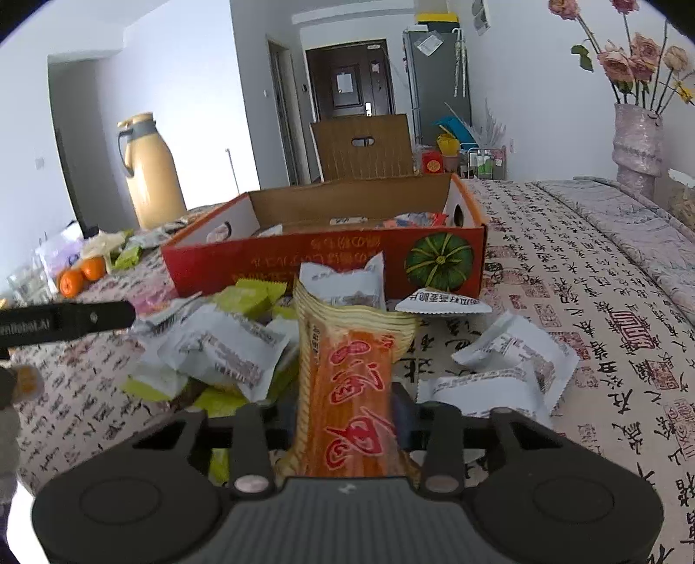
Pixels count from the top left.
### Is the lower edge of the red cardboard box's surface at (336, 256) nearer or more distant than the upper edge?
more distant

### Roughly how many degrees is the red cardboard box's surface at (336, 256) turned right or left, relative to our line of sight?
left by 13°

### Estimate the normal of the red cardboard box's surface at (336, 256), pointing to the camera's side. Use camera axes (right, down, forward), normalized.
x=-0.18, y=0.53, z=-0.83

